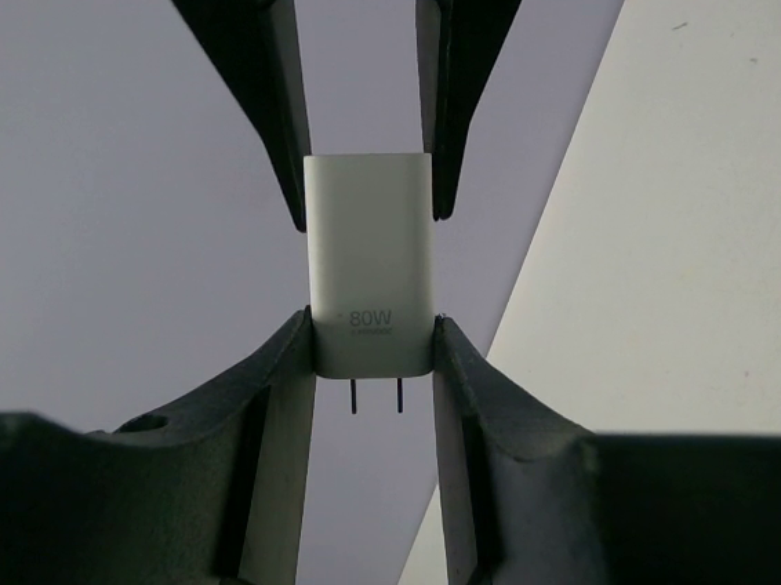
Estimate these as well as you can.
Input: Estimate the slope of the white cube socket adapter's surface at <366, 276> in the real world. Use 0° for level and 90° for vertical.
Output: 87 degrees
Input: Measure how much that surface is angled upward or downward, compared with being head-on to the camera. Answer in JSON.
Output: {"direction": "down", "degrees": 9}
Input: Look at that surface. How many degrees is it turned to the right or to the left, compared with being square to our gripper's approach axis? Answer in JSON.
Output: {"direction": "right", "degrees": 3}
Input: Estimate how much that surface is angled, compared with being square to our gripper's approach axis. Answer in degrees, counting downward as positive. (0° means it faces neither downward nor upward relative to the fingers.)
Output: -43
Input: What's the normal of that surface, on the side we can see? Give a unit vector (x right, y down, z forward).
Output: [0.01, 0.19, -0.98]
